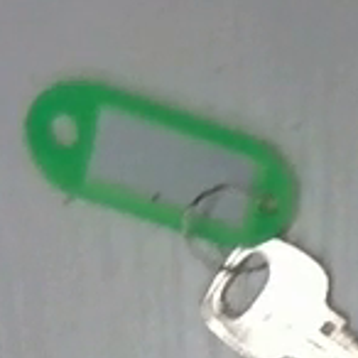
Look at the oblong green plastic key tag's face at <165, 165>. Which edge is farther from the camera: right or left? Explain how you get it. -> Normal (right, down, forward): [-0.40, -0.02, -0.92]
Result: left
